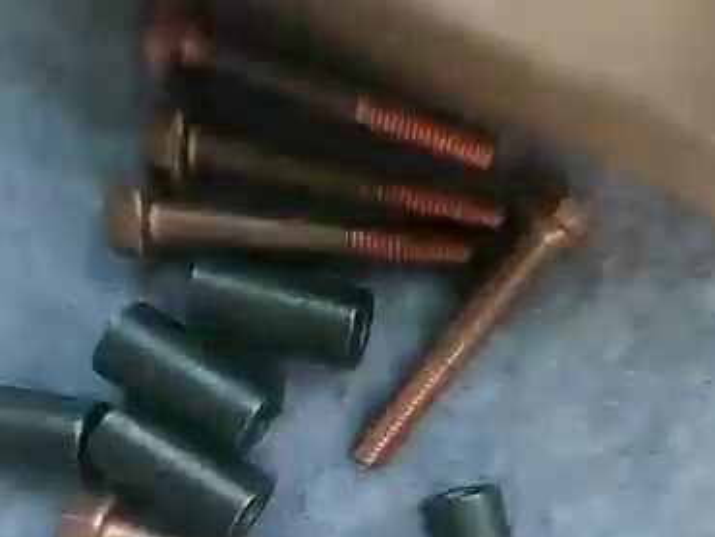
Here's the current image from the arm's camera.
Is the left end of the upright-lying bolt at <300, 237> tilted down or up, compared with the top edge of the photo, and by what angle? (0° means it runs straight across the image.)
6 deg up
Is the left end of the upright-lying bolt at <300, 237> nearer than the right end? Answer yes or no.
No
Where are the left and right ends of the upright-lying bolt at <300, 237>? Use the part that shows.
<105, 218> and <472, 255>
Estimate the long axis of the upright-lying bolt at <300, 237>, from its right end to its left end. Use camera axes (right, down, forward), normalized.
[-0.99, -0.07, 0.08]
